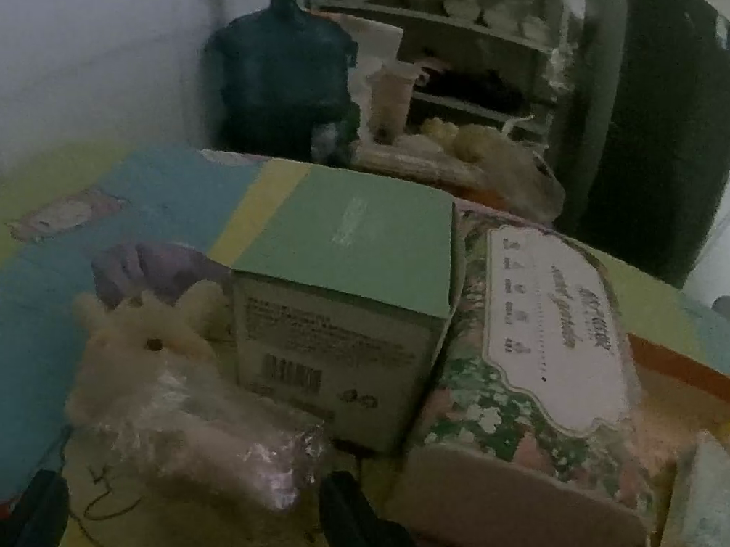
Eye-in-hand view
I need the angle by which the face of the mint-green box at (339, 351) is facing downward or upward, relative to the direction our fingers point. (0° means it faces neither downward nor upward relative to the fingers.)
30° downward.

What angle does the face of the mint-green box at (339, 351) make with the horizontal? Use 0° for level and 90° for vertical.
86°.

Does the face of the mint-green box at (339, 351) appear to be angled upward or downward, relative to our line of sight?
Downward.

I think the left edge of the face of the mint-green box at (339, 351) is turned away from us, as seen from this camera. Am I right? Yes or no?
Yes.

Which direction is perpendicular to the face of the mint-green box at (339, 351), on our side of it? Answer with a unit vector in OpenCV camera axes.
[-0.19, 0.48, -0.86]

